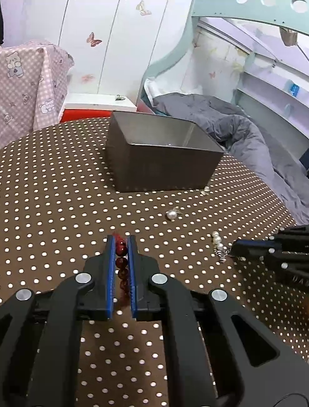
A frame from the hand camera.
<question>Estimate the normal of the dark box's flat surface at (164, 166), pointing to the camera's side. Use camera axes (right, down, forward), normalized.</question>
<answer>[0.33, 0.74, -0.58]</answer>
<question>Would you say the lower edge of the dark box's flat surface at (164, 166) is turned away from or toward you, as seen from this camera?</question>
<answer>Away</answer>
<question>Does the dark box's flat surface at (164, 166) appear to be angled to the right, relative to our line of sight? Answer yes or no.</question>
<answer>Yes</answer>
